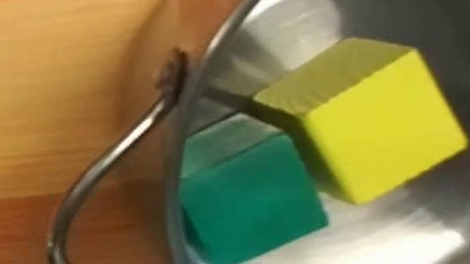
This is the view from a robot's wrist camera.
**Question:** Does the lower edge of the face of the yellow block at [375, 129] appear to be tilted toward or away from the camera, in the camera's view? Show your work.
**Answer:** Normal (right, down, forward): x=0.34, y=0.26, z=-0.90
Result: away from the camera

